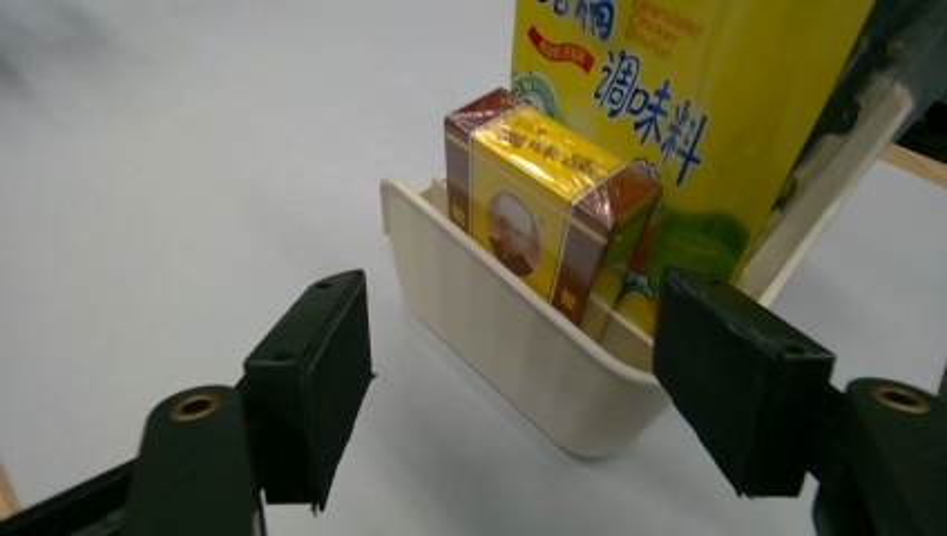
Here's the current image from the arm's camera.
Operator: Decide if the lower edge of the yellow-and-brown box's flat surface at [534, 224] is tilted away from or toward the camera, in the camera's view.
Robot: Away from the camera
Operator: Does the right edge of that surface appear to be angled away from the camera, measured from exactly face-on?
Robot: No
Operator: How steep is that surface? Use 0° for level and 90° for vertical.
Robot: 87 degrees
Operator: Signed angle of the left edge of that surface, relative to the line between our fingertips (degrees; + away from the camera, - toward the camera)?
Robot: 45
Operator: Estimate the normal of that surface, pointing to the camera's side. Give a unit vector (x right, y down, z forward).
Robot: [-0.71, 0.47, -0.52]
